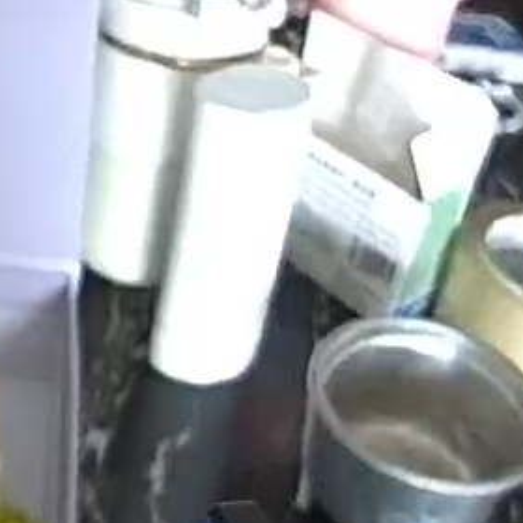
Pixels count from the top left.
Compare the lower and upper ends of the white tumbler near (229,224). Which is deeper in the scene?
lower
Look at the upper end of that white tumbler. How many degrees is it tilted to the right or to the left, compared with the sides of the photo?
right by 11°
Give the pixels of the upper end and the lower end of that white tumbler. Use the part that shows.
(258,60) and (196,386)
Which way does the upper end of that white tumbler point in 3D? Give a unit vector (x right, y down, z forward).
(0.18, -0.83, -0.53)
